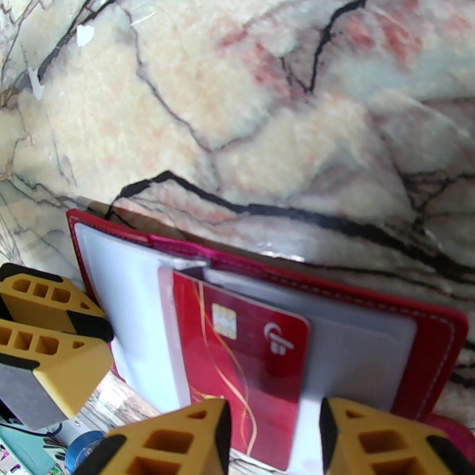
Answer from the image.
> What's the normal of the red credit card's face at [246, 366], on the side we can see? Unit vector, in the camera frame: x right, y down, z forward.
x=-0.56, y=0.31, z=-0.77
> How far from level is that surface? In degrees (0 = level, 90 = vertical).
1°
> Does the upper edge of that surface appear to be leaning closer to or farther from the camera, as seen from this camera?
closer to the camera
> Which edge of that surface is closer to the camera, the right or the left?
the right edge
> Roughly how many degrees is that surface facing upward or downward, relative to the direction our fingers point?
11° upward
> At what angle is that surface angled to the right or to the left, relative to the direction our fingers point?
28° to the left
